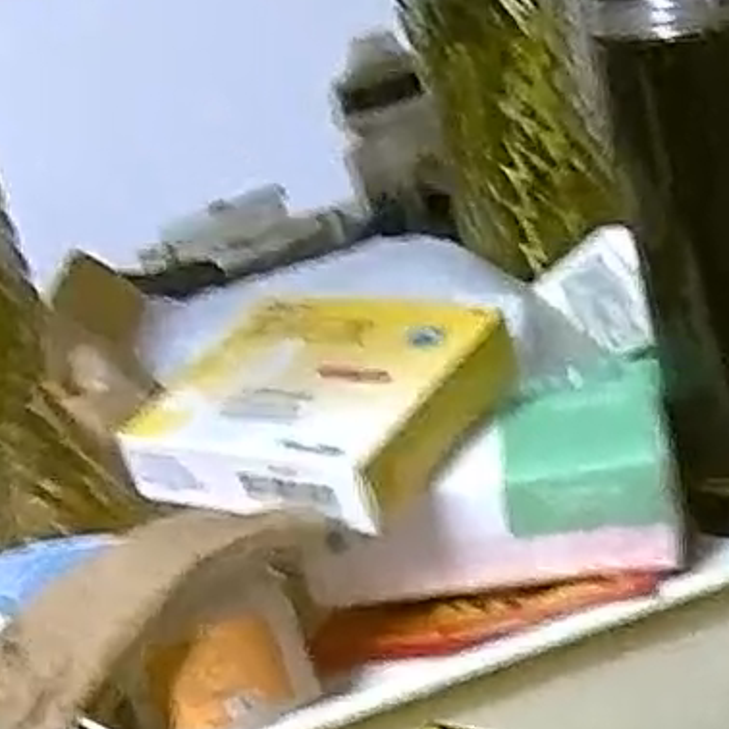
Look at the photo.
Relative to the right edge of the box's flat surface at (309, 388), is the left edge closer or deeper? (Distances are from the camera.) Deeper
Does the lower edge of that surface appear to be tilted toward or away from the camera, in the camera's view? Toward the camera
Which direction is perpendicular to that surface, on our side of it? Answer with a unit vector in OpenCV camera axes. x=-0.27, y=-0.83, z=-0.49
